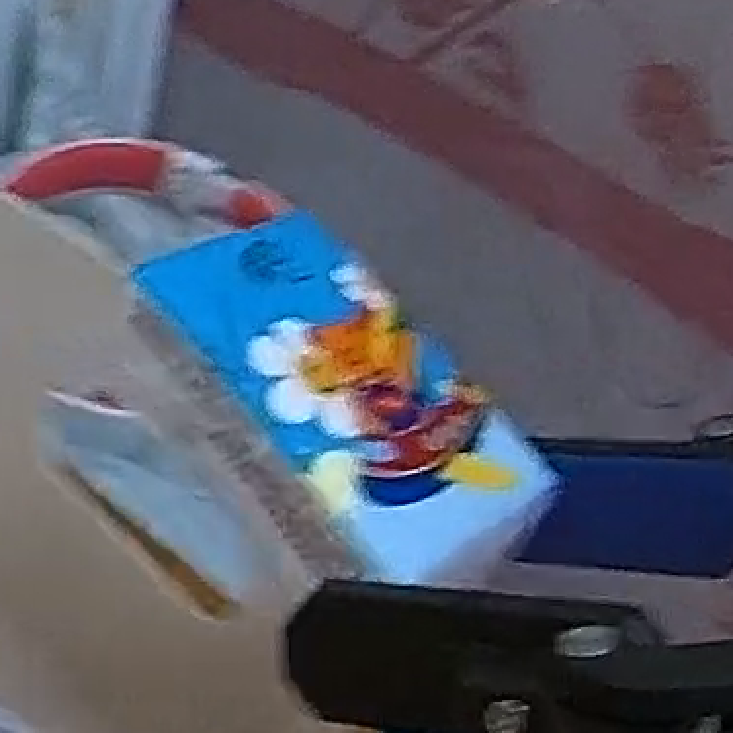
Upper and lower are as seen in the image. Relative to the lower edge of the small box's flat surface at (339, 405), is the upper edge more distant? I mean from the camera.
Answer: yep
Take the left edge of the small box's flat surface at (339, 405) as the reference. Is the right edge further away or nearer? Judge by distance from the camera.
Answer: further away
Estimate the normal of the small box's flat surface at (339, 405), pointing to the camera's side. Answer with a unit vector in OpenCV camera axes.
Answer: x=0.40, y=-0.66, z=-0.64
